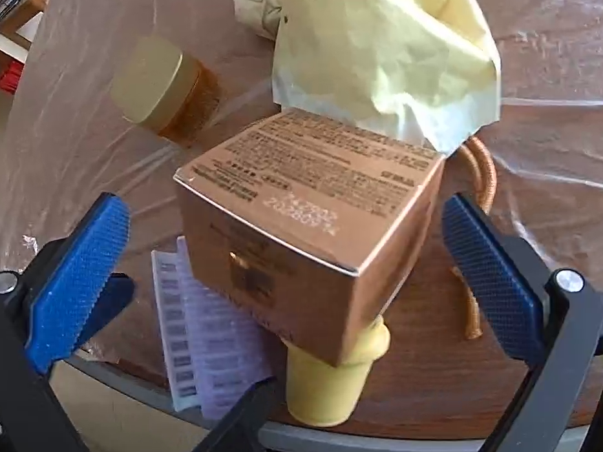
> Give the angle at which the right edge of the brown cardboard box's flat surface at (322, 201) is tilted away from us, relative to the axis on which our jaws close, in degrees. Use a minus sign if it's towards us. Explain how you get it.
Normal (right, down, forward): [0.02, -0.73, -0.68]
Line between the fingertips: [1.00, 0.00, 0.03]
Result: 0
